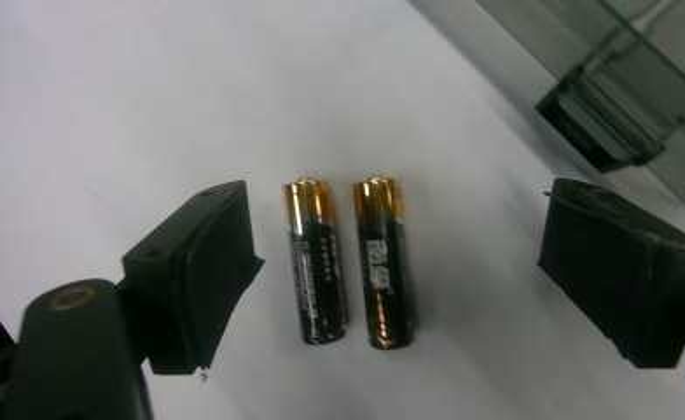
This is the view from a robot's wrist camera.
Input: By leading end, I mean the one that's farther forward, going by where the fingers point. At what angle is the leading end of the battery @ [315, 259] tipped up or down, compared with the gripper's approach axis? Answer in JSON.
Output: {"direction": "up", "degrees": 72}
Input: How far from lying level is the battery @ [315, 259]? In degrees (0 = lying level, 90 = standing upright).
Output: 0 degrees
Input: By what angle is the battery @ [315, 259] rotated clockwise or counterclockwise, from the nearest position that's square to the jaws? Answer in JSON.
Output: {"direction": "counterclockwise", "degrees": 9}
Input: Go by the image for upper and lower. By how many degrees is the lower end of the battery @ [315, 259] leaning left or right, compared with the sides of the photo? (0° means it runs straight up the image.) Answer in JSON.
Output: {"direction": "right", "degrees": 8}
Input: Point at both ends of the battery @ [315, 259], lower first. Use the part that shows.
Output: [327, 342] and [303, 178]
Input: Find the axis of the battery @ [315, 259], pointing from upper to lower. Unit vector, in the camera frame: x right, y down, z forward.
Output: [0.14, 0.99, 0.00]
